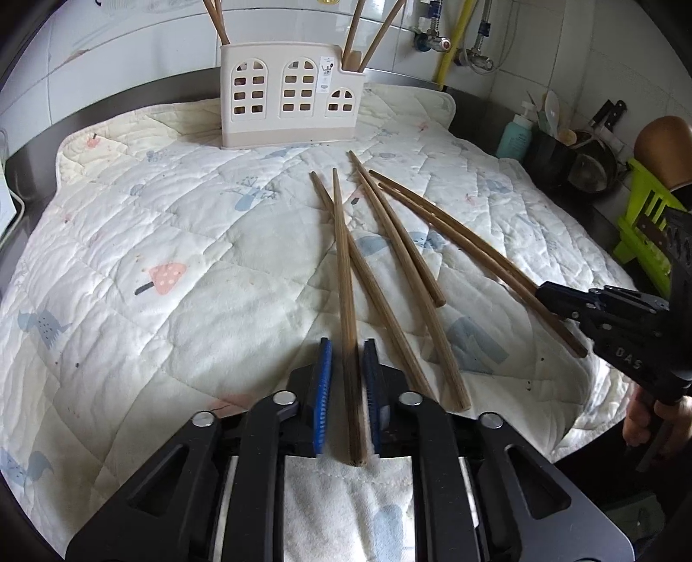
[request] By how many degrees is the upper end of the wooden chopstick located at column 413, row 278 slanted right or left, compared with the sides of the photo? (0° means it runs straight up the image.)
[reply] Left by 24 degrees
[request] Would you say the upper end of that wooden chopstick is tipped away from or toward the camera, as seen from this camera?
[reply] Away from the camera
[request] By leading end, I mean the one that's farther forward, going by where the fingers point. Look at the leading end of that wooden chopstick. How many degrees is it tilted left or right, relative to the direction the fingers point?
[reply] Left by 12 degrees
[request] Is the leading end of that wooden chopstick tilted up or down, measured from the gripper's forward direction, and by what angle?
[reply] Up by 33 degrees
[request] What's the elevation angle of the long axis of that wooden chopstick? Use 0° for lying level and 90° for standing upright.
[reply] 0 degrees
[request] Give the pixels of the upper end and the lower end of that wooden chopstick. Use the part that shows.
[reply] column 350, row 151 and column 465, row 409
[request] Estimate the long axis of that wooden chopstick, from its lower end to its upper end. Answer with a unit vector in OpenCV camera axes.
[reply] x=-0.18, y=-0.74, z=0.65
